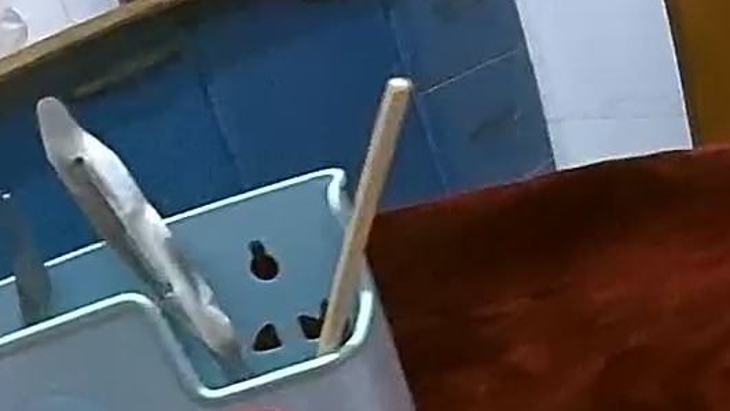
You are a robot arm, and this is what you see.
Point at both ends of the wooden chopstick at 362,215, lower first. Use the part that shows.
325,355 and 400,77
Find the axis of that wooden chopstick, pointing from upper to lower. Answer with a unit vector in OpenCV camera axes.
[-0.21, 0.80, 0.56]
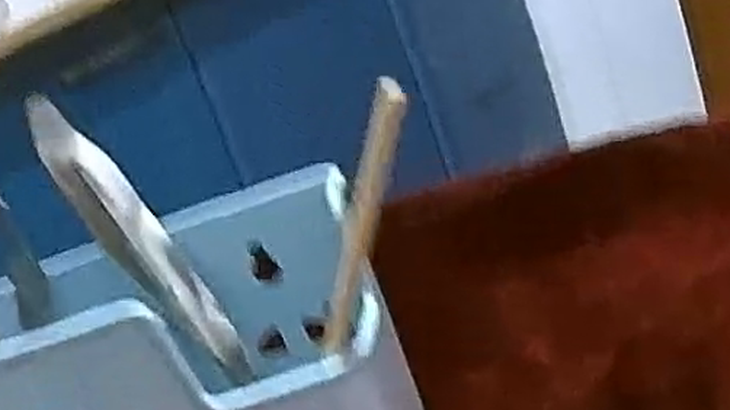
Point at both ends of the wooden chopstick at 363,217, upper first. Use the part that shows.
396,79 and 331,355
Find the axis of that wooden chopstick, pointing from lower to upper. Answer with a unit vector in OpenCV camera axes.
[0.19, -0.80, -0.57]
